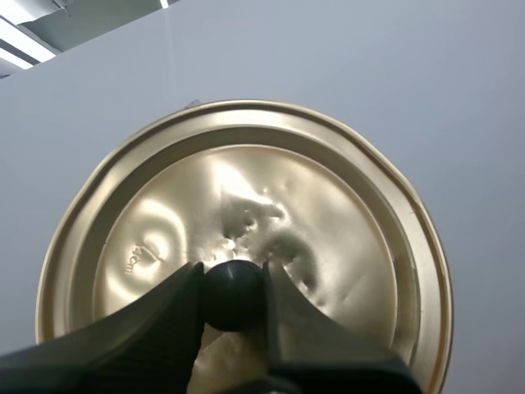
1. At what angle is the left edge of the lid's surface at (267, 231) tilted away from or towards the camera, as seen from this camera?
Away by 2°.
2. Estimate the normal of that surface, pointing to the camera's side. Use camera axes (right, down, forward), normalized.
[-0.05, -0.19, -0.98]
